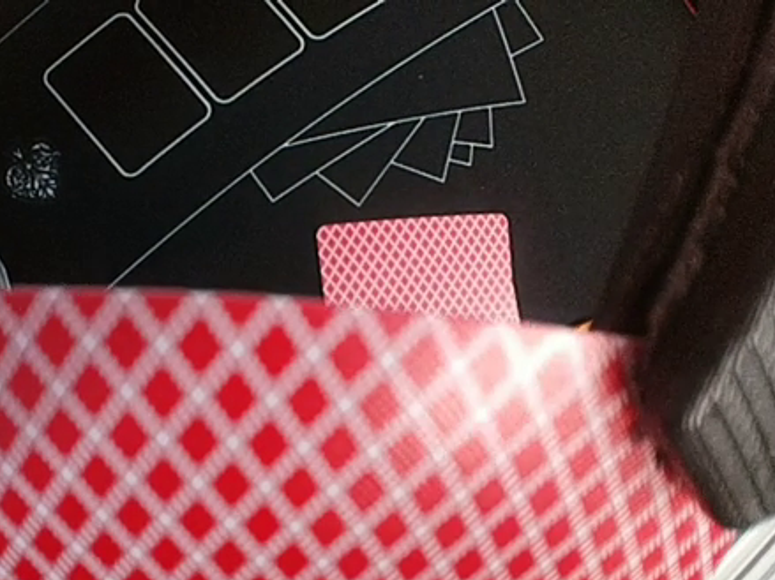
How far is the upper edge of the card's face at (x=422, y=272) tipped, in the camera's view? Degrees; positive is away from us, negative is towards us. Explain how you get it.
Normal (right, down, forward): x=0.26, y=0.07, z=-0.96
Result: -3
